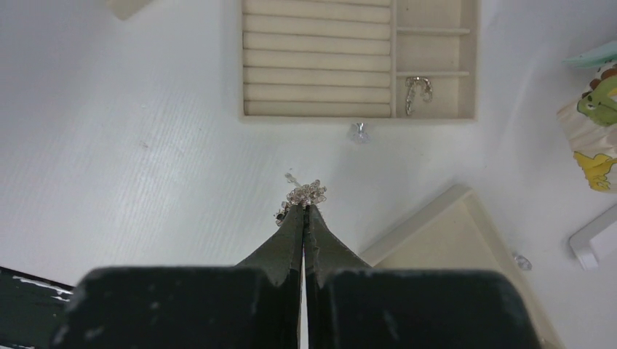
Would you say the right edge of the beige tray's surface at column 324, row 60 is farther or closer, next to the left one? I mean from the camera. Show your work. Normal (right, down, forward): x=0.17, y=0.06, z=-0.98
Result: farther
